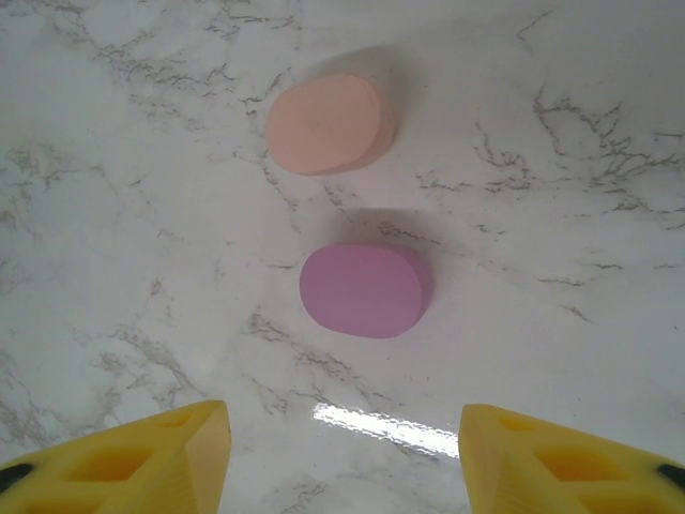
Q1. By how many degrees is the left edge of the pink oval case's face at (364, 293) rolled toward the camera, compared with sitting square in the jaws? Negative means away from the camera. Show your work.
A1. Normal (right, down, forward): (-0.46, 0.15, -0.88)
Line between the fingertips: (1.00, 0.00, -0.01)
Result: -27

